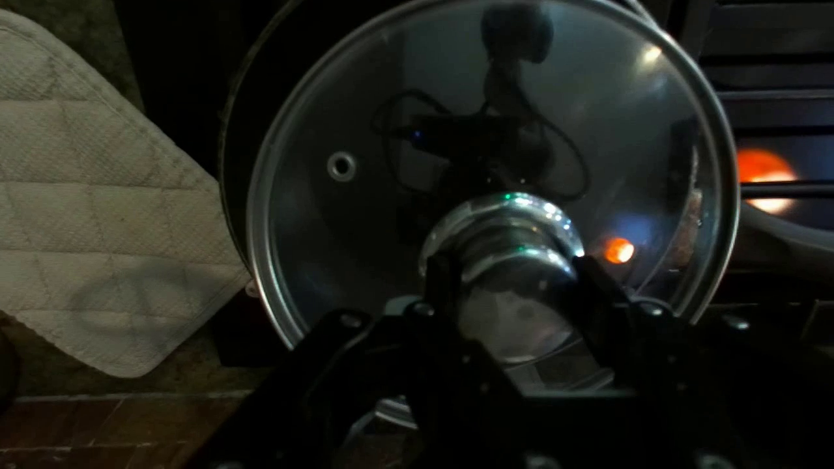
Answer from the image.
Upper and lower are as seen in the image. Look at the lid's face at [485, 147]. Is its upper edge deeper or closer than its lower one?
Closer.
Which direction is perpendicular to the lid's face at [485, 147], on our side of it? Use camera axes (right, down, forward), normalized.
(0.02, 0.43, -0.90)
